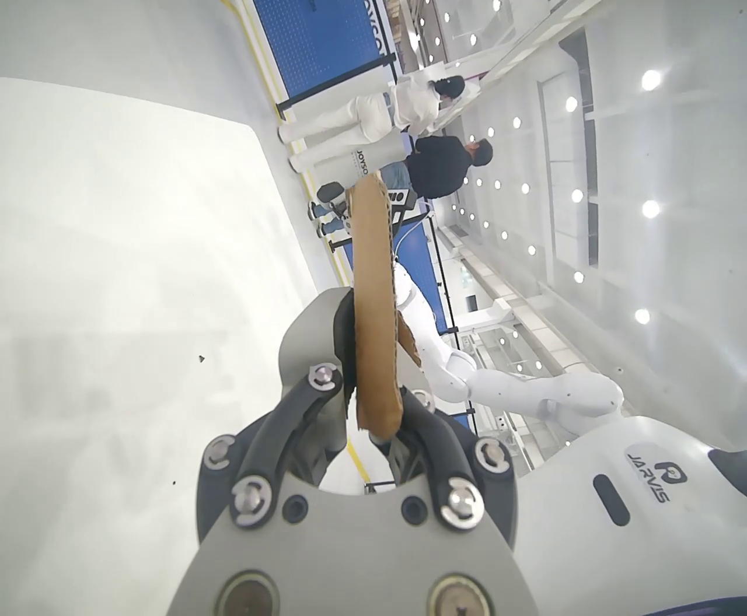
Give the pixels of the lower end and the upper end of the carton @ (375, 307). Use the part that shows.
(379, 440) and (369, 173)
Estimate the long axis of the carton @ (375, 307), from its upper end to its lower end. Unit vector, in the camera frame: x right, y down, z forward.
[0.03, 0.95, -0.31]
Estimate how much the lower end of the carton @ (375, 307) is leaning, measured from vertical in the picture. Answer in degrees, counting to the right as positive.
2
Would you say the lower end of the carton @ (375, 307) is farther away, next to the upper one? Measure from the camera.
Nope
